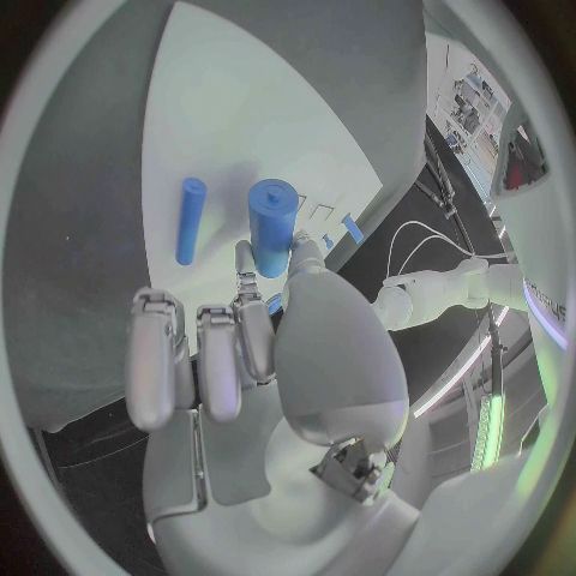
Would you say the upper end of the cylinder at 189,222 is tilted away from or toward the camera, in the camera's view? Toward the camera.
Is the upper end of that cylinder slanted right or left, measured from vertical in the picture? Right.
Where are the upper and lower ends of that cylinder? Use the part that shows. 197,179 and 184,265
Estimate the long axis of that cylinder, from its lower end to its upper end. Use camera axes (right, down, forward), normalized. (0.53, -0.59, -0.61)
